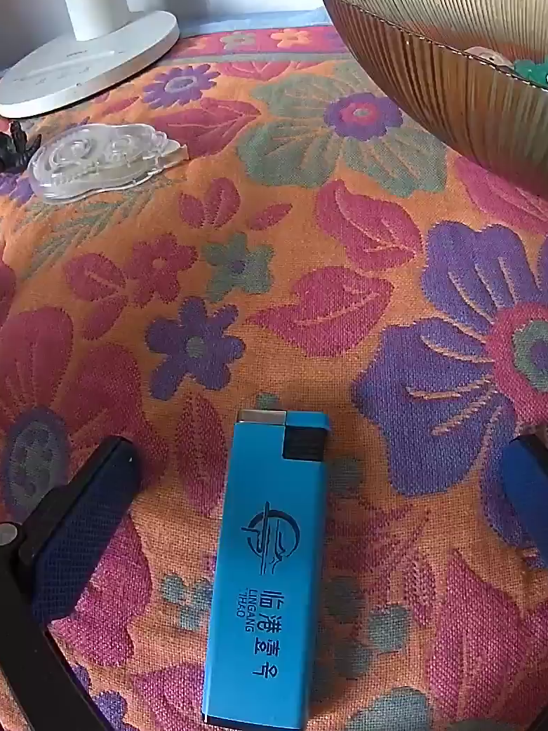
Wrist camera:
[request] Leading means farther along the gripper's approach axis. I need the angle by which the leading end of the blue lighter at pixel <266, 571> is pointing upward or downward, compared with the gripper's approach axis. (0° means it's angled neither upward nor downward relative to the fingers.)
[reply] up by 42°
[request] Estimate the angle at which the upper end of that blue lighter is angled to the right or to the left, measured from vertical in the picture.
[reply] right by 5°
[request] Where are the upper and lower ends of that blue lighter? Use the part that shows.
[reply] <281, 407> and <255, 730>
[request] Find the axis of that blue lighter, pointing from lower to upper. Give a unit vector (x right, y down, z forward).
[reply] [0.11, -0.89, 0.45]
